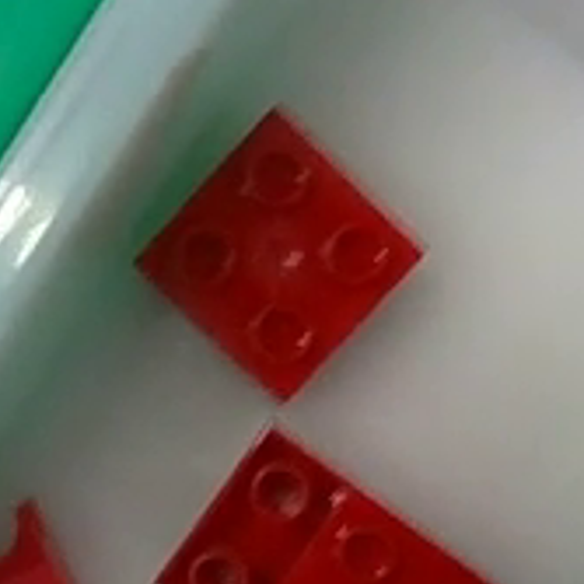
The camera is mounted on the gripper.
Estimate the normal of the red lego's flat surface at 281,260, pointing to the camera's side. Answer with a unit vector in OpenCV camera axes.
[0.07, -0.07, -0.99]
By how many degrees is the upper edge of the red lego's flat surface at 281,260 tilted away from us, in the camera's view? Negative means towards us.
5
